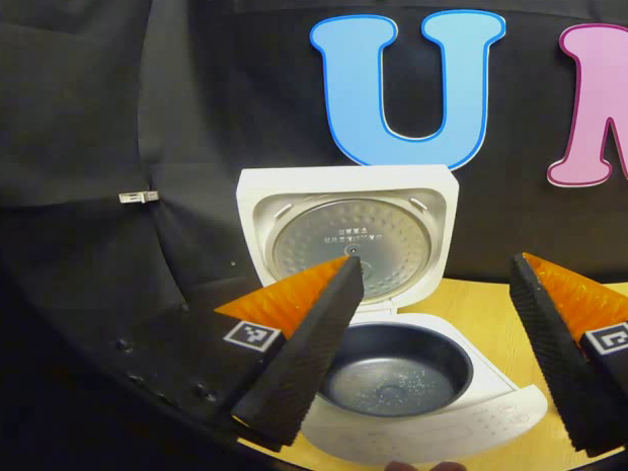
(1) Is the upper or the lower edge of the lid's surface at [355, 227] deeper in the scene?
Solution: lower
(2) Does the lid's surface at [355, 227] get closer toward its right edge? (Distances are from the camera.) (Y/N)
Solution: N
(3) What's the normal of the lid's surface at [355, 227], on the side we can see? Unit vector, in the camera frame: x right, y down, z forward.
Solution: (0.07, 0.63, -0.77)
